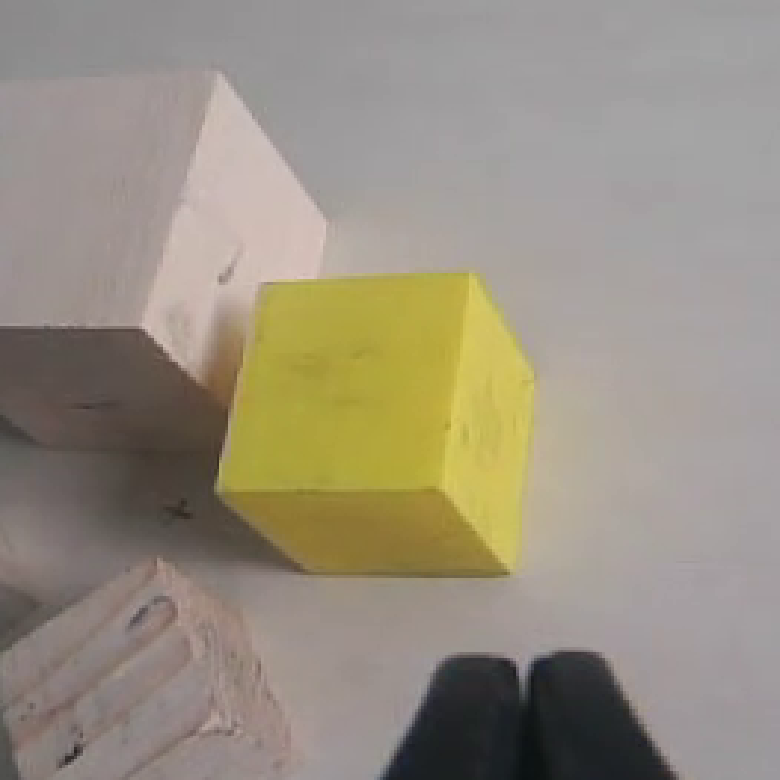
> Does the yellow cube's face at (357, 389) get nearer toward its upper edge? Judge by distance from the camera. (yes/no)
No
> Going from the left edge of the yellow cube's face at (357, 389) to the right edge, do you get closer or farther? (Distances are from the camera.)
Closer
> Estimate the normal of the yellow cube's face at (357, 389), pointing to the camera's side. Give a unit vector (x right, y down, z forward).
[-0.35, -0.44, -0.82]
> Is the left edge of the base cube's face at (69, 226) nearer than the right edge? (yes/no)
No
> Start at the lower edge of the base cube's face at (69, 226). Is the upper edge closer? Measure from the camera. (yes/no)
No
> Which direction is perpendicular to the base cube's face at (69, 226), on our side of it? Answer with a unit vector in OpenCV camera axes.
[-0.35, -0.44, -0.83]
